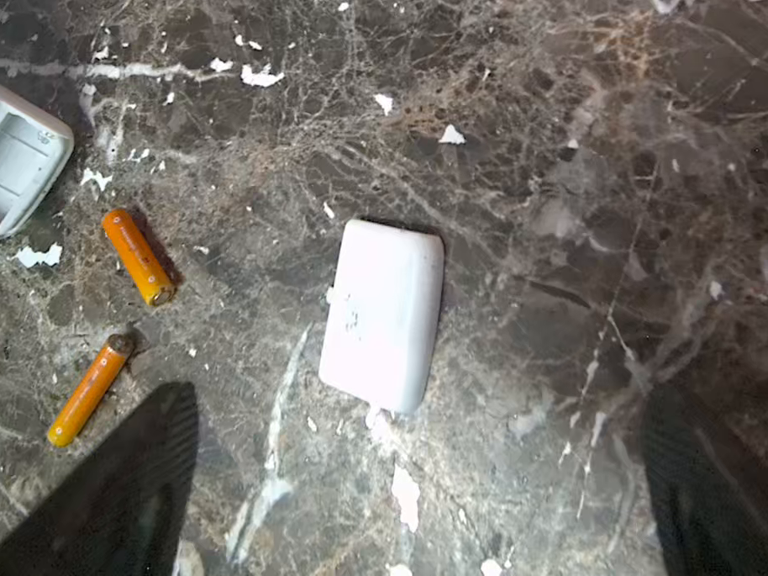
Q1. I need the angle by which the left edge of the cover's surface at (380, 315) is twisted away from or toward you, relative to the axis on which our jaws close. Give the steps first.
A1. Normal (right, down, forward): x=-0.52, y=0.01, z=-0.85
Line between the fingertips: x=1.00, y=0.00, z=-0.04
Result: Away from me by 29 deg

